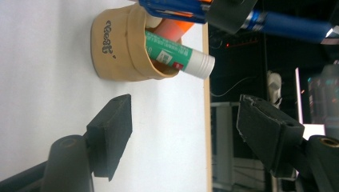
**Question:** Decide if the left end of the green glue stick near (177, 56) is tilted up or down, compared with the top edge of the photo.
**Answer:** Up.

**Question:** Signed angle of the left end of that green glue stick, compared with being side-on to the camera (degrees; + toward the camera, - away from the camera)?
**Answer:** 4

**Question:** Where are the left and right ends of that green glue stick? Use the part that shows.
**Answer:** (142, 42) and (212, 70)

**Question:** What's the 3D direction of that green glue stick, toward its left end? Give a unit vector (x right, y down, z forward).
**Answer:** [-0.93, -0.34, -0.11]

